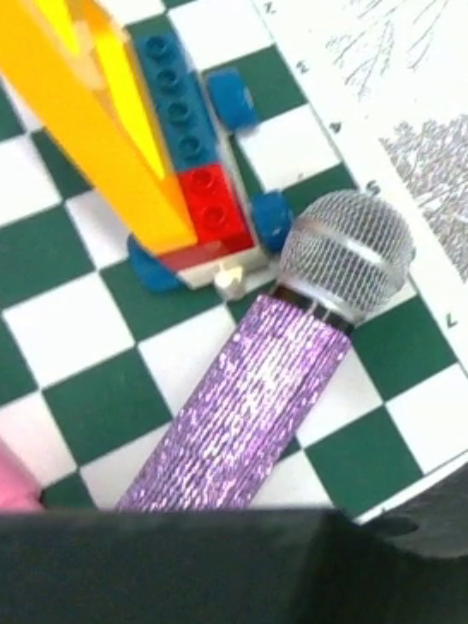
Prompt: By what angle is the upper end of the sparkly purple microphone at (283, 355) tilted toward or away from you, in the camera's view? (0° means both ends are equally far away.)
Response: 1° toward

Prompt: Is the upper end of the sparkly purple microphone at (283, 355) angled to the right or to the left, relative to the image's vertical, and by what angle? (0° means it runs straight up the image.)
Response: 34° right

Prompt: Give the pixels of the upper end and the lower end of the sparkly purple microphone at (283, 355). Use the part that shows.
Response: (387, 204) and (165, 529)

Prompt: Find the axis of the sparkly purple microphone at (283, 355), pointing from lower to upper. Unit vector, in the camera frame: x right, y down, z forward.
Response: [0.53, -0.85, 0.00]

